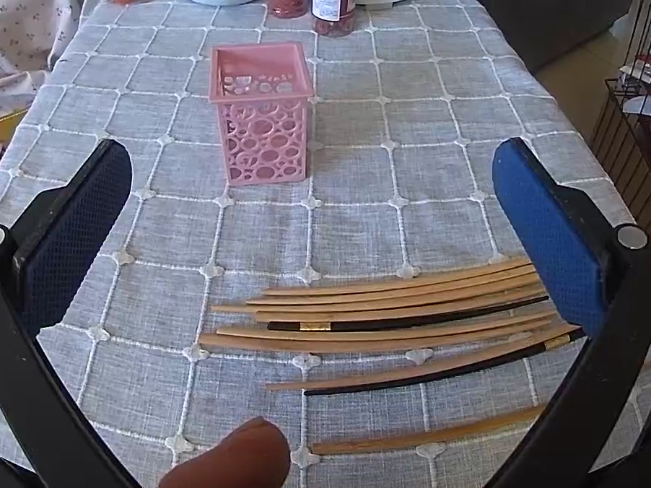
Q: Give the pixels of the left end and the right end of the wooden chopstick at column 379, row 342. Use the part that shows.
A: column 199, row 333 and column 557, row 317
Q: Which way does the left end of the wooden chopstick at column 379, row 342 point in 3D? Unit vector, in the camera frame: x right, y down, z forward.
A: (-1.00, -0.01, 0.00)
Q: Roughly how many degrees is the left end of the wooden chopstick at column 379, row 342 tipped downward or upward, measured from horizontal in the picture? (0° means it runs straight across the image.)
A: 3 deg down
